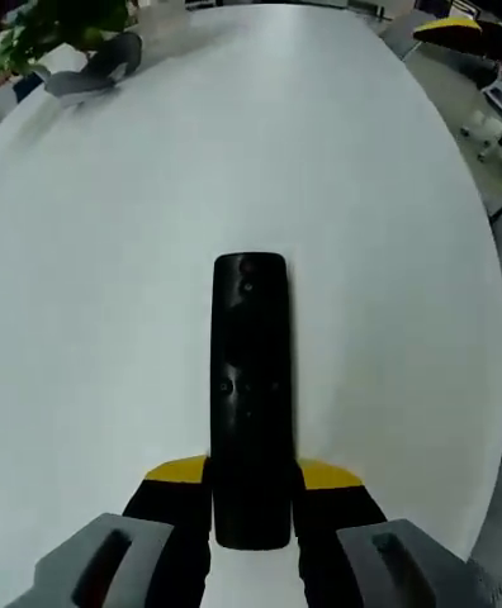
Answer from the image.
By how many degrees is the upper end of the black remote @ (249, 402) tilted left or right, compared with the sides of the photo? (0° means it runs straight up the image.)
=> 0 degrees.
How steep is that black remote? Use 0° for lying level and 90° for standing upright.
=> 2 degrees.
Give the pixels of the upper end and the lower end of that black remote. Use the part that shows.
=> (249, 253) and (251, 549)
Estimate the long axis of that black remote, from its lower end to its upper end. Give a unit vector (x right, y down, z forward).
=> [0.00, -0.94, 0.34]
